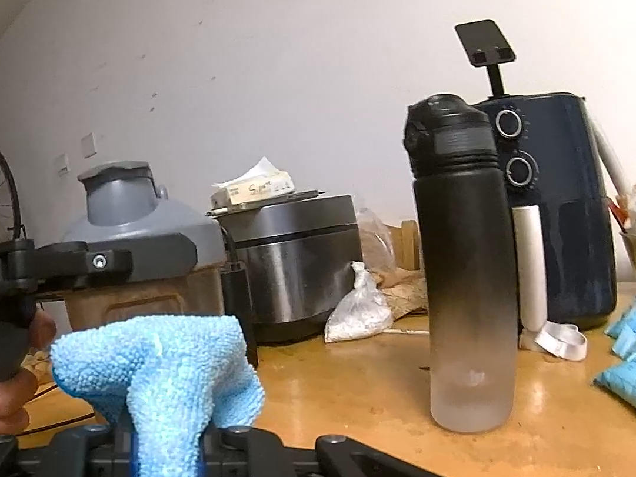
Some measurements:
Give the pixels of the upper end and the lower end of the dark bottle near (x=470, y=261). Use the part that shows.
(x=441, y=94) and (x=469, y=432)
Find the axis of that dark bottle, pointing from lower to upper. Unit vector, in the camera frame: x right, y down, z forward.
[-0.14, -0.99, -0.05]
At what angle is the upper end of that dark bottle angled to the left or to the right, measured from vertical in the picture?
to the left by 5°
